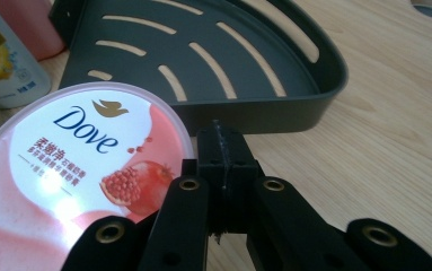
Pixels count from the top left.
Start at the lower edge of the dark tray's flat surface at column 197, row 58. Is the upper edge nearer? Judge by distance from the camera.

nope

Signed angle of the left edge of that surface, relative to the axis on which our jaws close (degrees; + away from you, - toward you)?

4

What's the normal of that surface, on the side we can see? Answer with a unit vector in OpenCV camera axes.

[0.03, -0.50, -0.87]

